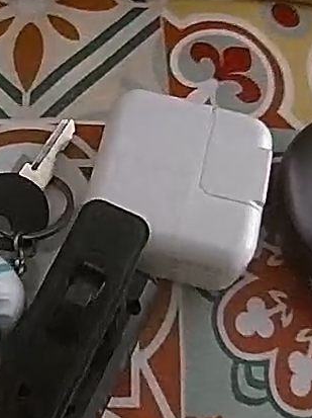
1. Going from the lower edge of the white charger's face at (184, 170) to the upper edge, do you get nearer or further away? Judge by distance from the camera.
Further away.
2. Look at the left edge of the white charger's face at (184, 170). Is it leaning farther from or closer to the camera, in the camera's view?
Closer to the camera.
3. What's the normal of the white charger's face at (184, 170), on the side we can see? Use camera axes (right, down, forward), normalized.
[0.10, -0.38, -0.92]
